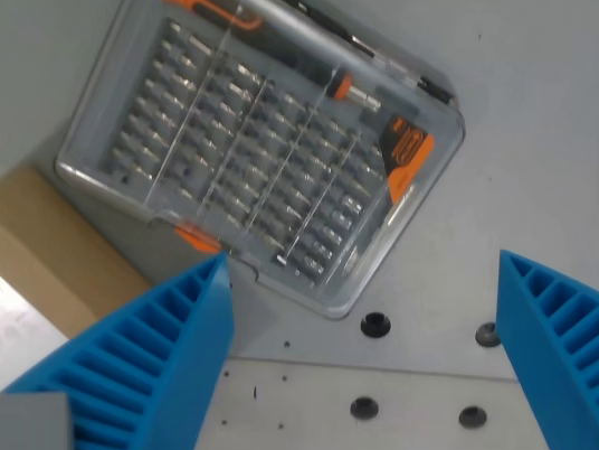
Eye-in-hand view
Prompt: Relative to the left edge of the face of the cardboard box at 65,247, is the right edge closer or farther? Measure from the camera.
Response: farther

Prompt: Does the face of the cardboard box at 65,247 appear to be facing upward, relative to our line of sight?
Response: yes

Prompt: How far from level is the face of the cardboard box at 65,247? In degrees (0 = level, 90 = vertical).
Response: 88°

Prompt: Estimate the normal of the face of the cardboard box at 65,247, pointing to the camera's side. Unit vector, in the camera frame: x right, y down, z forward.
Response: (0.76, -0.56, -0.31)

